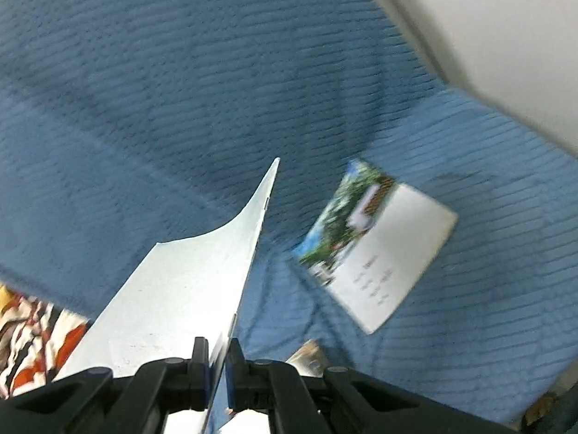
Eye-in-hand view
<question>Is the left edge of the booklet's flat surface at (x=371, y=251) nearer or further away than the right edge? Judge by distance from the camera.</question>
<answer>Further away</answer>
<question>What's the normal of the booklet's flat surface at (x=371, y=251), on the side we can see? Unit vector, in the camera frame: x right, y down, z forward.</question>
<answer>(-0.66, -0.38, -0.65)</answer>
